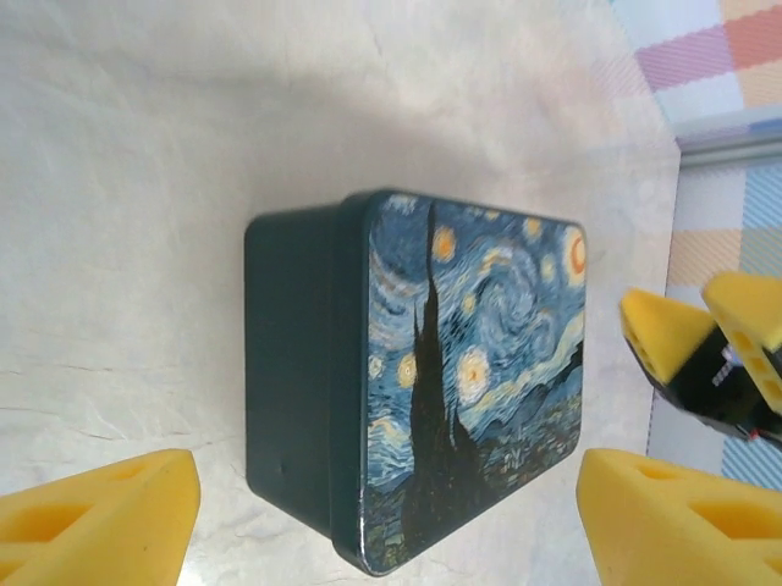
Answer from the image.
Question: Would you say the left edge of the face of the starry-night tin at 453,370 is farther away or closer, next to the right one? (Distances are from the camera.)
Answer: Closer.

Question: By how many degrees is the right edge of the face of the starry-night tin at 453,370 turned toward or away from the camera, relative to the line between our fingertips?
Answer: 46° away.

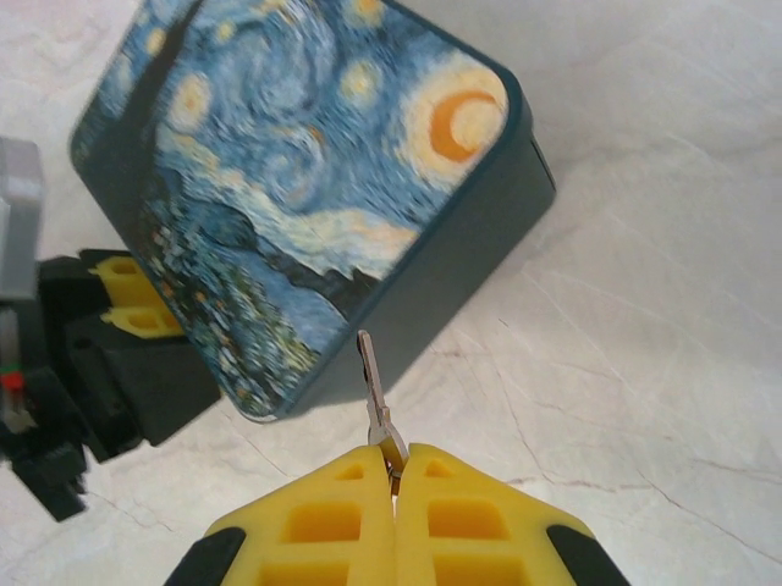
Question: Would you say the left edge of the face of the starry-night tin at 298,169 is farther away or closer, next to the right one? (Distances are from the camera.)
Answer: Farther away.

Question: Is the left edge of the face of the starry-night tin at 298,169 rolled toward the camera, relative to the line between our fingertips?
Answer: Nope.

